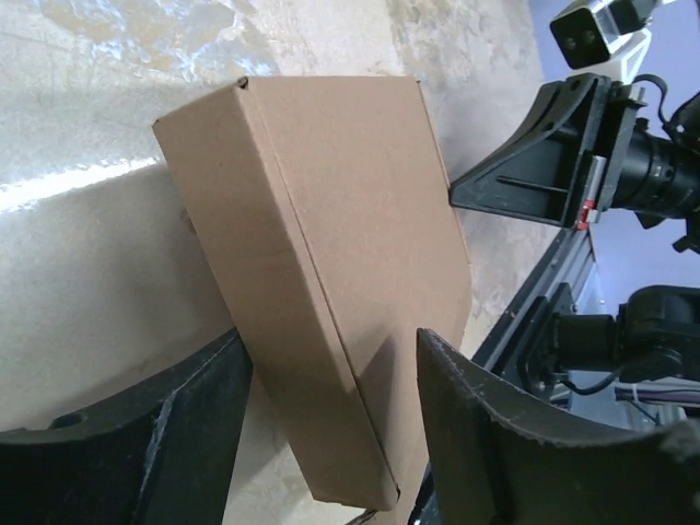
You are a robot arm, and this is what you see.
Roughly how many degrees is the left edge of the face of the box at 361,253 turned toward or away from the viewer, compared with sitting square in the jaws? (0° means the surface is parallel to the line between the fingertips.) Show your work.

Normal (right, down, forward): (0.88, -0.17, -0.44)
Line between the fingertips: (1.00, 0.00, 0.00)
Result: Toward the viewer by 61 deg

